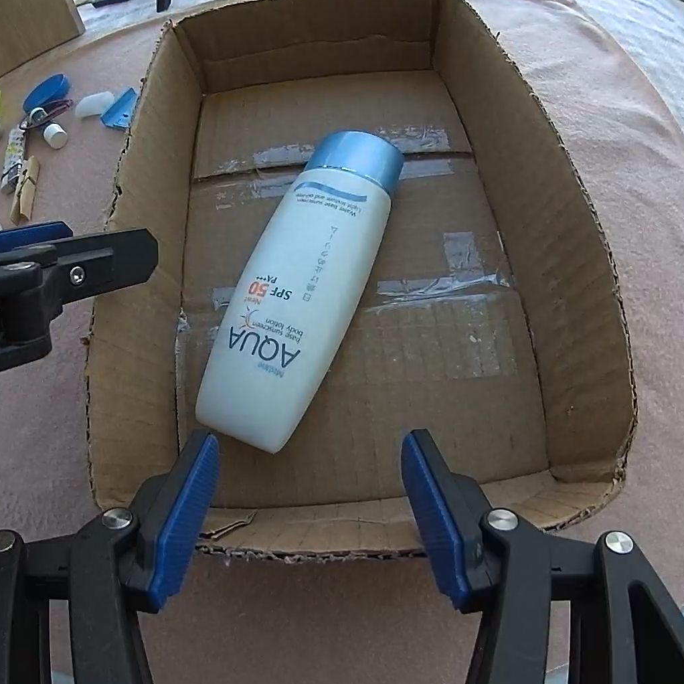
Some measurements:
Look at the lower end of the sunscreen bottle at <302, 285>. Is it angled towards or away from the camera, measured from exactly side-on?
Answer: Towards.
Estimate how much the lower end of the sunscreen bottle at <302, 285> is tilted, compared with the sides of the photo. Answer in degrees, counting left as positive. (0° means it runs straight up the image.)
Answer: 23
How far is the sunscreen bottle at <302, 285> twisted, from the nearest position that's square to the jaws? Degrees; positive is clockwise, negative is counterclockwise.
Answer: 24
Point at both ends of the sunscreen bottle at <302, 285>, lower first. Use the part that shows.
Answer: <239, 441> and <367, 131>
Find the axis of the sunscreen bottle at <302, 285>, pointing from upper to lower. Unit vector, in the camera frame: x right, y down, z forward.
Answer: (-0.33, 0.90, -0.28)
